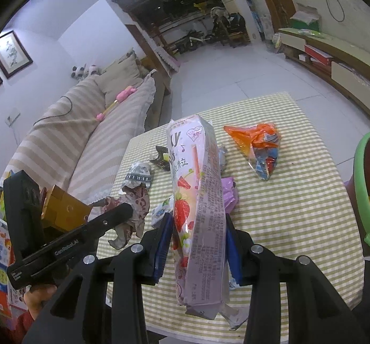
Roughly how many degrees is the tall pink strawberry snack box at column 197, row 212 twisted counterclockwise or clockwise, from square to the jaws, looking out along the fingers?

6 degrees counterclockwise.

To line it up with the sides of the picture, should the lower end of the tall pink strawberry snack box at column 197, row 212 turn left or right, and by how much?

Turn it 4 degrees left.

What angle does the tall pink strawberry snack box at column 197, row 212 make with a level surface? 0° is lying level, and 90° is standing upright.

7 degrees.

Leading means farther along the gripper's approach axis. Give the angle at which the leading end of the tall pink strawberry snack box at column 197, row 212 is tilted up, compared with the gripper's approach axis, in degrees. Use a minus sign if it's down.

47

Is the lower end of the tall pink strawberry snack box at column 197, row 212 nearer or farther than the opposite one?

Nearer.

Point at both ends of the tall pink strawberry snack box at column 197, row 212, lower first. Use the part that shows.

column 204, row 307 and column 189, row 115

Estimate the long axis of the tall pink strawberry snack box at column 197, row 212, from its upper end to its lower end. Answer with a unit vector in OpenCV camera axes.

x=0.04, y=0.86, z=-0.51

